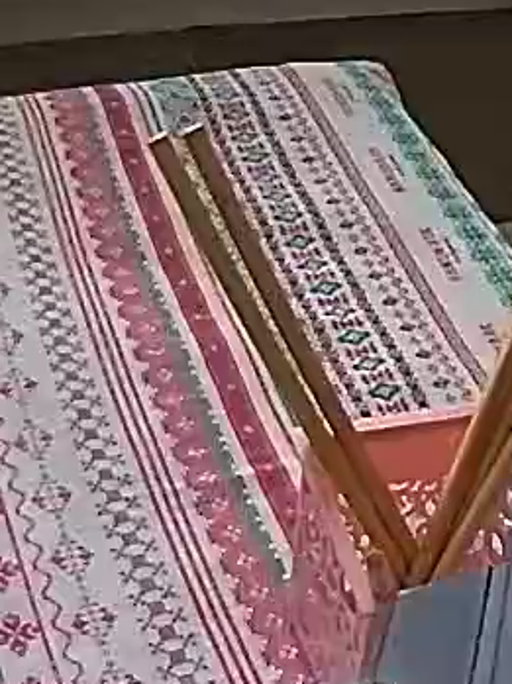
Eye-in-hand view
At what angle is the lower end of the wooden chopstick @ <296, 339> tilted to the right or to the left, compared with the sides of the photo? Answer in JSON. {"direction": "right", "degrees": 27}
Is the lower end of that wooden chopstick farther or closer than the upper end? farther
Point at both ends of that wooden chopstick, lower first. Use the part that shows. <407, 549> and <194, 125>
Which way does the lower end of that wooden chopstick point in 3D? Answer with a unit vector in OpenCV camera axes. x=0.43, y=0.84, z=0.32
